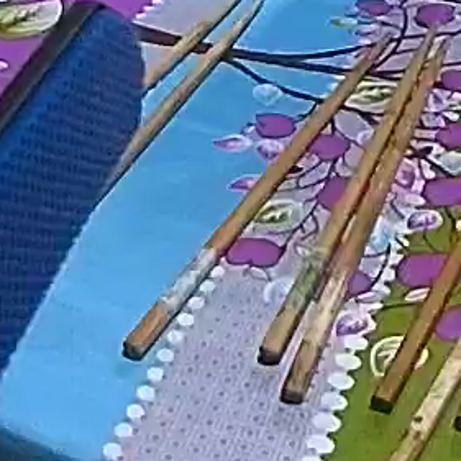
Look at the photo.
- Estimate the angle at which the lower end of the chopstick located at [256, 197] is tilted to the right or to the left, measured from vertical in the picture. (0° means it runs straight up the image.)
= Left by 39°
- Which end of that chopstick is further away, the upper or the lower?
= Upper
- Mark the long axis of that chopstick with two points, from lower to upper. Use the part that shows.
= [126, 357] and [387, 33]
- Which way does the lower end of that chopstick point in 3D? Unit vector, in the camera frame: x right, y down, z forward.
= [-0.47, 0.58, -0.66]
